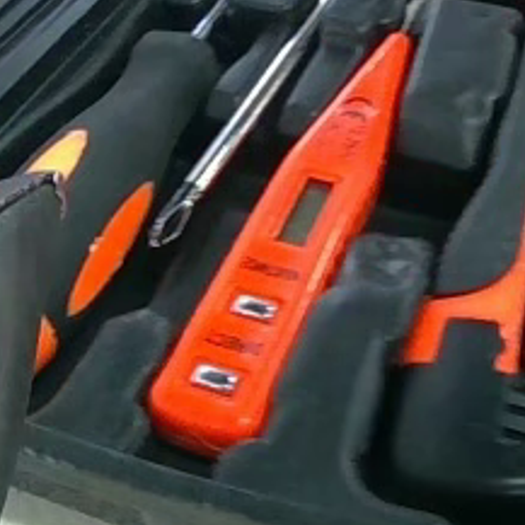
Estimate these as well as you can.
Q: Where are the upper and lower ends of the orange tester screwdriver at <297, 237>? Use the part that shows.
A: <409, 33> and <181, 447>
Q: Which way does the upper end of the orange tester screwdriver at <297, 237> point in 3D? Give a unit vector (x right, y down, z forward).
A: (0.38, -0.67, 0.63)
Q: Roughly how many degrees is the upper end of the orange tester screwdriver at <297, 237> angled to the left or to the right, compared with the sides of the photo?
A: To the right by 29°.
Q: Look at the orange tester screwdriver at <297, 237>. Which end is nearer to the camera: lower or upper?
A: The lower end.
